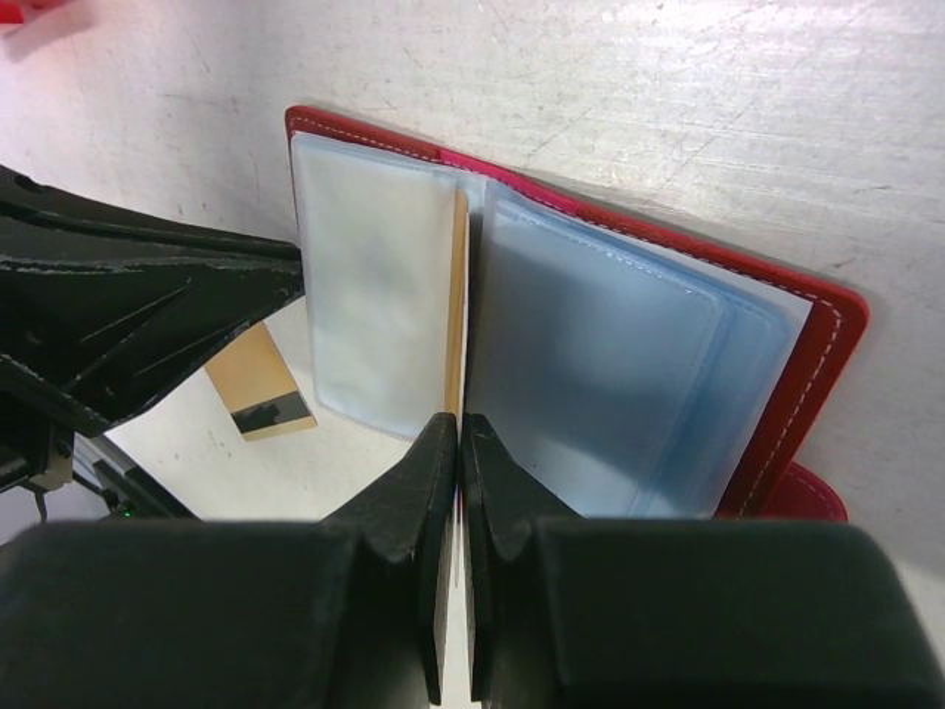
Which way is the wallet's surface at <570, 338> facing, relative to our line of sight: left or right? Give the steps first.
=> Normal (right, down, forward): [-0.64, 0.33, -0.70]
Result: Left
